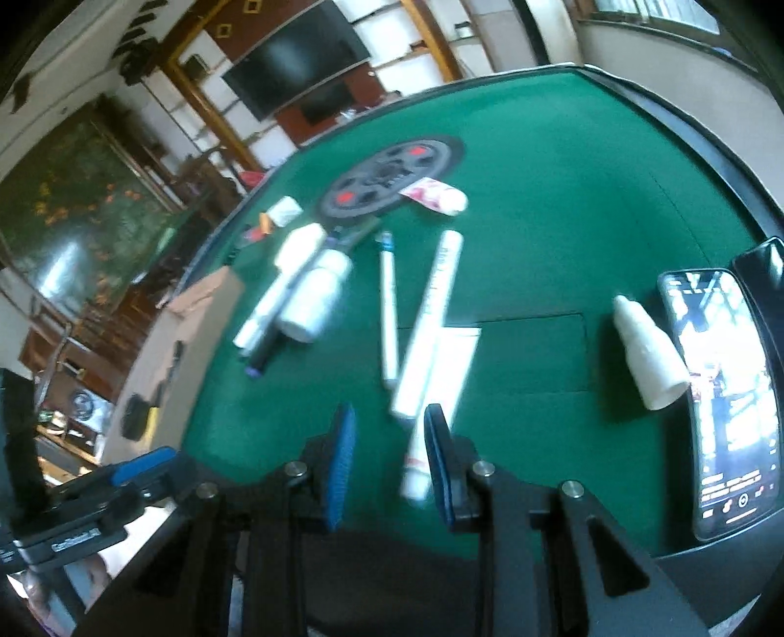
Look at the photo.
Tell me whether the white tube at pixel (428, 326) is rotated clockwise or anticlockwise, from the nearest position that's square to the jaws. Clockwise.
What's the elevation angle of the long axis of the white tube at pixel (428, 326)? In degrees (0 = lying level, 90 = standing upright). 0°.
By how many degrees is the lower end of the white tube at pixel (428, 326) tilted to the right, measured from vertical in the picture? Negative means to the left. -16
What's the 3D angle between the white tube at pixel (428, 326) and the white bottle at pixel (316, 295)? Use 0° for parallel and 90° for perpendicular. 3°.
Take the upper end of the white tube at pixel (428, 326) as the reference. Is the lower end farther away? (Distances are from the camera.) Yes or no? No.
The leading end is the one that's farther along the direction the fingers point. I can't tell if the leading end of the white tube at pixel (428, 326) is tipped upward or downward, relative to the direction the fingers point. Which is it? Up.
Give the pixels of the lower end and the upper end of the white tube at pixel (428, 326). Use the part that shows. (400, 421) and (453, 230)
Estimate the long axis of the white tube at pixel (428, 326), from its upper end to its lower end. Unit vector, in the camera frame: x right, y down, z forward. [-0.29, 0.83, -0.47]
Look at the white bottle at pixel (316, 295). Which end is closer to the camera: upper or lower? Lower.
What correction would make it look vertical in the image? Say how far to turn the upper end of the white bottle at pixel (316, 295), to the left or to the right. Turn it left by 27°.
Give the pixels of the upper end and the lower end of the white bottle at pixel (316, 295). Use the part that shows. (340, 250) and (294, 340)
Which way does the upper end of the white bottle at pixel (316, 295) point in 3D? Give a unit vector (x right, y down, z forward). [0.27, -0.81, 0.52]
